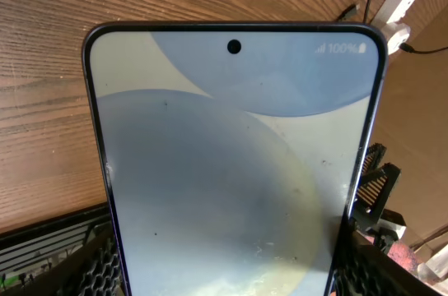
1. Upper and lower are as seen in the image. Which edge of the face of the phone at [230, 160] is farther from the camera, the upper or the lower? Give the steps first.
Normal (right, down, forward): x=0.01, y=0.37, z=-0.93
Result: The lower edge
